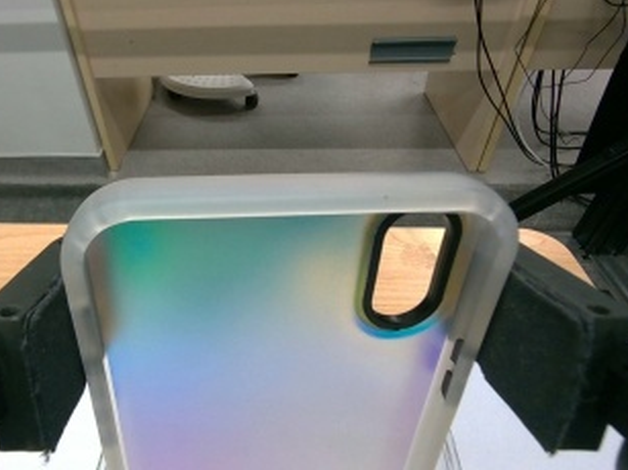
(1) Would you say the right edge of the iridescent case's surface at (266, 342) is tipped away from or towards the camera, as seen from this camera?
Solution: away
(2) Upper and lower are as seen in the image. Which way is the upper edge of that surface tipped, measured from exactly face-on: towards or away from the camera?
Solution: towards
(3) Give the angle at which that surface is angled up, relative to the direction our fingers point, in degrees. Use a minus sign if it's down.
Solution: -10
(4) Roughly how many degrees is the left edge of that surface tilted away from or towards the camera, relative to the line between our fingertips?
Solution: 4° towards
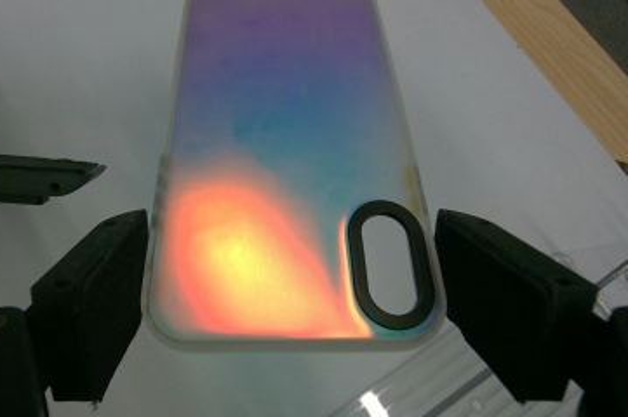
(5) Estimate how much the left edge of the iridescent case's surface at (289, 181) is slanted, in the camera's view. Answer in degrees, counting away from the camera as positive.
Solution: -4
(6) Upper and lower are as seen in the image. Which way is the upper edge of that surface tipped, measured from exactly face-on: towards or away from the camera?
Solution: away
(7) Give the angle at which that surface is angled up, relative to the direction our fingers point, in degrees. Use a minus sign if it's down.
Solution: 45
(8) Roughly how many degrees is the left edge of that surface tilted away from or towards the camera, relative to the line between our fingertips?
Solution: 1° away
